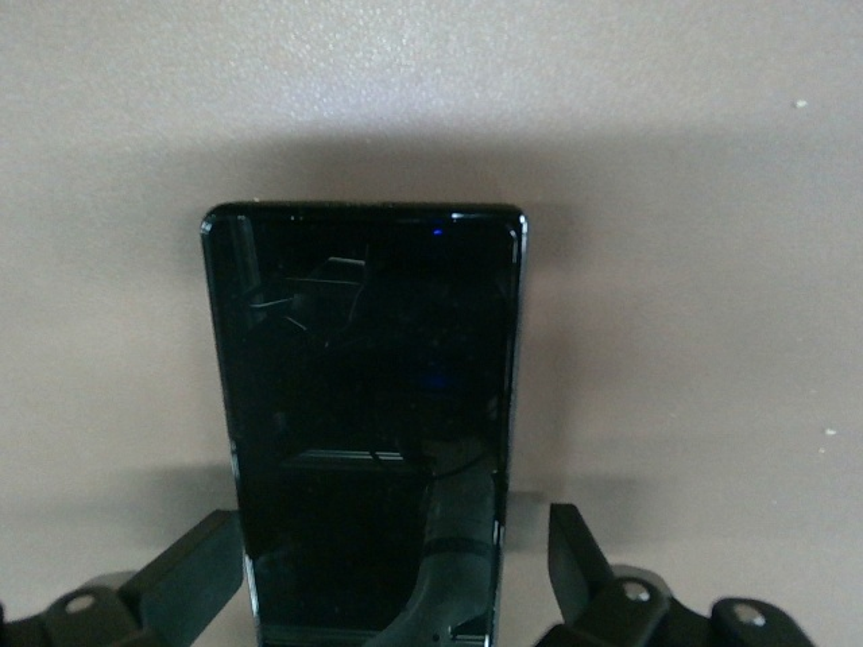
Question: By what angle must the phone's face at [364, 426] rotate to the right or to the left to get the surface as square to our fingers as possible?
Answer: Turn it to the right by 2 deg.

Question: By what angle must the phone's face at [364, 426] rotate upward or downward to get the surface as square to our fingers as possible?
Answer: Turn it upward by 12 deg.

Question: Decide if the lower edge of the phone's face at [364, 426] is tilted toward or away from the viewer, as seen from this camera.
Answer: Away from the viewer.

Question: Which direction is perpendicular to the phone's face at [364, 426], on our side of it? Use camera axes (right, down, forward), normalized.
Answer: [-0.02, 0.31, -0.95]

